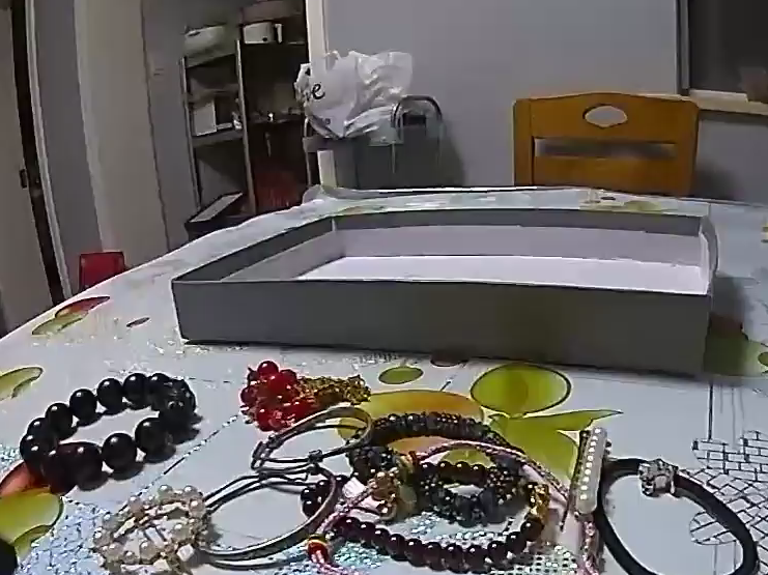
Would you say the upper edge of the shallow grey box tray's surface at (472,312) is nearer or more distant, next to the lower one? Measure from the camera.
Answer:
nearer
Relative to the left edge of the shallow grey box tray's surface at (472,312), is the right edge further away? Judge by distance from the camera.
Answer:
no
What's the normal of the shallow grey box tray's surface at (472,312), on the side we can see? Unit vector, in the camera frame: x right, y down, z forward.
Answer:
x=-0.44, y=0.34, z=-0.83
